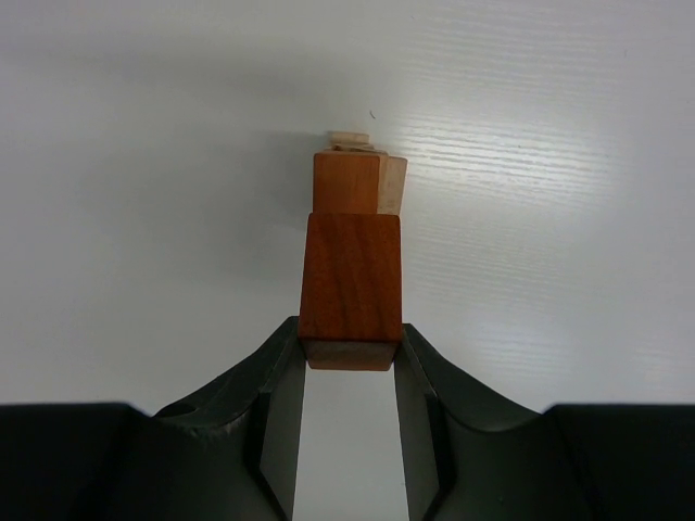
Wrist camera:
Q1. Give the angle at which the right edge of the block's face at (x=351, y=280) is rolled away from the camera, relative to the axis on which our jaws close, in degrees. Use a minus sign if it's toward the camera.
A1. 3

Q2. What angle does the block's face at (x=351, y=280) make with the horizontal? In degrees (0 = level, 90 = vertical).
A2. 41°

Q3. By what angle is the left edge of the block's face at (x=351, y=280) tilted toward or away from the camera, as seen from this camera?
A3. 3° toward

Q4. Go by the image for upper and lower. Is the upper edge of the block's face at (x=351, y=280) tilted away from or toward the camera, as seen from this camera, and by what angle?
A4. 22° away

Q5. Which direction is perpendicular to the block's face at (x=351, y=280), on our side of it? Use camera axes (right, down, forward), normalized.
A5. (0.04, -0.41, -0.91)

